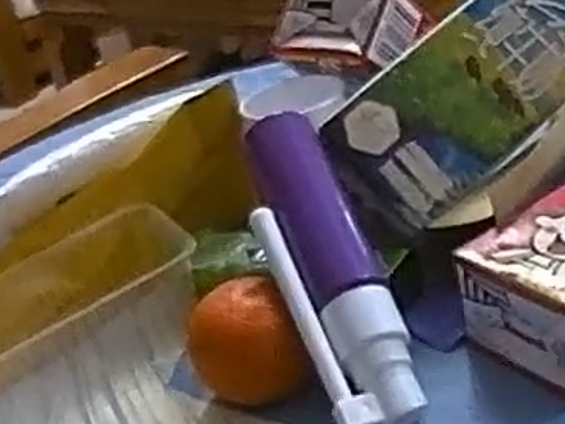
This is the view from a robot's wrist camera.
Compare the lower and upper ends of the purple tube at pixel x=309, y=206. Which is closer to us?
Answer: lower
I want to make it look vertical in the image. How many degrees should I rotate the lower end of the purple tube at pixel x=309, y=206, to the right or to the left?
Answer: turn it 25° left
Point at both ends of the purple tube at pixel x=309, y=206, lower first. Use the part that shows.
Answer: x=352, y=296 and x=267, y=115
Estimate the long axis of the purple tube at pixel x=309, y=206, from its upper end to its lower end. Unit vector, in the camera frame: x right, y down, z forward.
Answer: (0.34, 0.75, -0.57)
